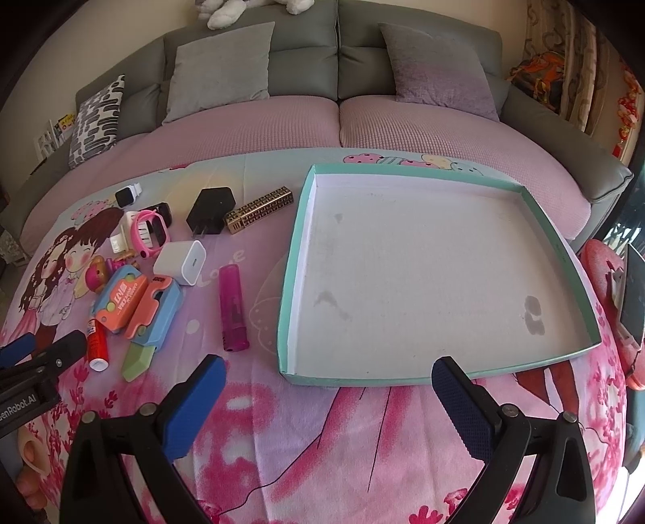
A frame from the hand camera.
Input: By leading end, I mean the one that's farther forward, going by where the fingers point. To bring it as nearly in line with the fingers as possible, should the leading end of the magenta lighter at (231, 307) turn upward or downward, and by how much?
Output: Turn it 38° downward
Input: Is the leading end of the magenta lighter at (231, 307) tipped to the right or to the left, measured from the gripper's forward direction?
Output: To the left
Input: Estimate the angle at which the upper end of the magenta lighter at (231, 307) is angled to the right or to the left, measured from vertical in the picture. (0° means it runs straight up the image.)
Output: 5° to the left
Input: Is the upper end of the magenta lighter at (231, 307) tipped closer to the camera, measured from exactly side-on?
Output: No
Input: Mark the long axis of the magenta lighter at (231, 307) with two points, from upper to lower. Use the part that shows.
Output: (228, 264) and (237, 351)
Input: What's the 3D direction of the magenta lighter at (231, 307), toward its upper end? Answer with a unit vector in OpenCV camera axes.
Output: x=-0.28, y=-0.71, z=0.64
